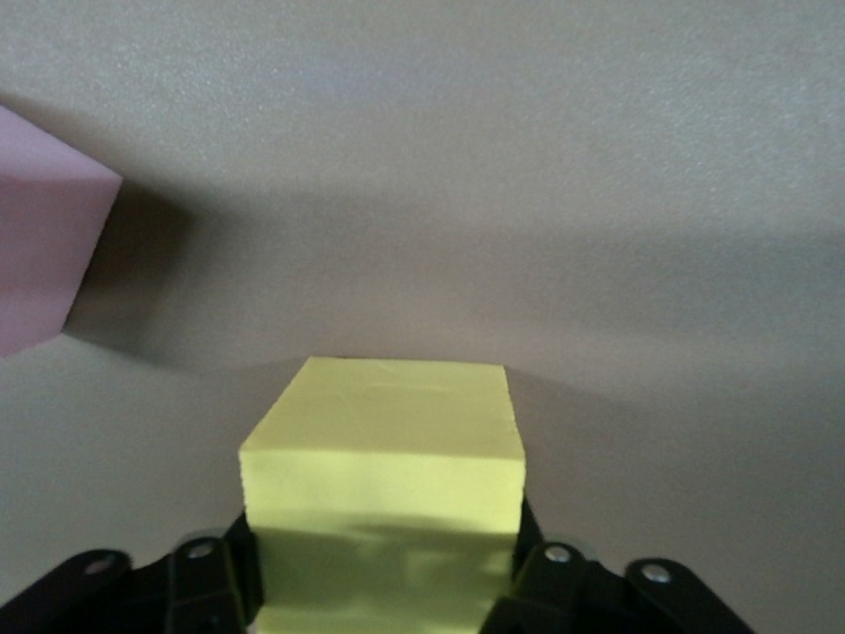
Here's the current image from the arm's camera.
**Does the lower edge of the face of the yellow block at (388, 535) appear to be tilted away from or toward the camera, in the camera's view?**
Away.

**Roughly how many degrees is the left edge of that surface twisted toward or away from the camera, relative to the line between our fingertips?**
2 degrees away.

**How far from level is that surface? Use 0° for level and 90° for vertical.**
1 degree.

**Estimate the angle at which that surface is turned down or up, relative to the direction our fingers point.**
12 degrees down.

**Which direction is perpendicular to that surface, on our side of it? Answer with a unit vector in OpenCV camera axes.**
(-0.05, 0.28, -0.96)

